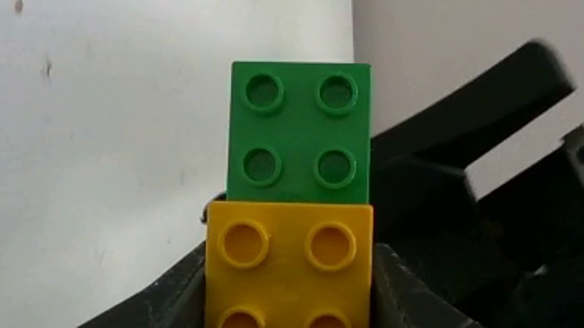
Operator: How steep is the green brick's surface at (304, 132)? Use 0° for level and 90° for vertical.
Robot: 73°.
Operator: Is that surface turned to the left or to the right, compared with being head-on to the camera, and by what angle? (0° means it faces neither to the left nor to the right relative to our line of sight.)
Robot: To the left by 1°.
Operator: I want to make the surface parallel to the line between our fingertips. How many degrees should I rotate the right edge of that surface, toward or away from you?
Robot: Turn it toward me by 2°.
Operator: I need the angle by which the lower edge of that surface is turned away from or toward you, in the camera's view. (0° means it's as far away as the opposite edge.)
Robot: Toward me by 11°.
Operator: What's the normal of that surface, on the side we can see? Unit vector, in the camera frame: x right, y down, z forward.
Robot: [-0.03, -0.14, -0.99]
